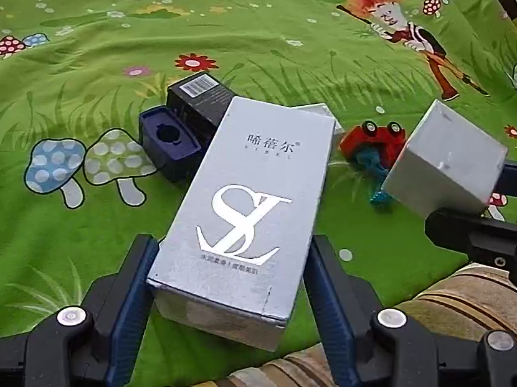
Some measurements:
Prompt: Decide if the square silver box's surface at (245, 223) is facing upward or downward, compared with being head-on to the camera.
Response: upward

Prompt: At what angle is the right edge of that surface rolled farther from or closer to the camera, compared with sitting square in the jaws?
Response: 2° closer to the camera

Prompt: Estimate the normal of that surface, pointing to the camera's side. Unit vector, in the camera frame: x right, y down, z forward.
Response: [0.04, -0.56, -0.83]

